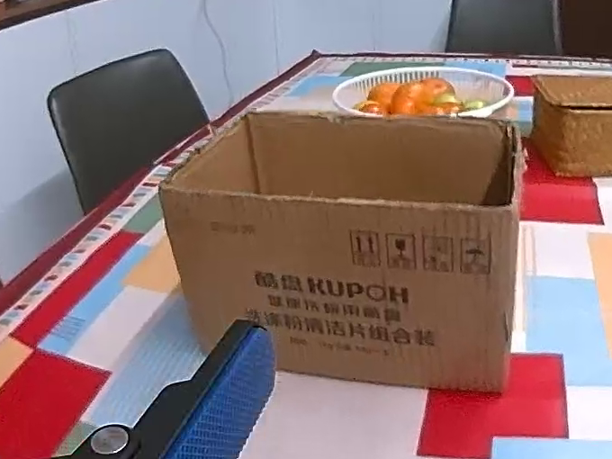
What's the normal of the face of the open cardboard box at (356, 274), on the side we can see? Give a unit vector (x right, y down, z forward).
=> (-0.34, 0.52, -0.78)
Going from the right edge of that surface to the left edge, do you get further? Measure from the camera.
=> yep
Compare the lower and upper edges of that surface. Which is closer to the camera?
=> upper
